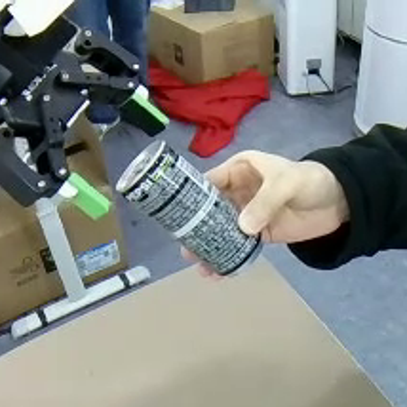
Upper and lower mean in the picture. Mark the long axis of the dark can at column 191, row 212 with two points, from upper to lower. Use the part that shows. column 136, row 157 and column 245, row 267
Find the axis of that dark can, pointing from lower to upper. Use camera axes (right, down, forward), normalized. x=-0.65, y=-0.68, z=-0.34
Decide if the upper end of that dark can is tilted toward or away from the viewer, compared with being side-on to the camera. toward
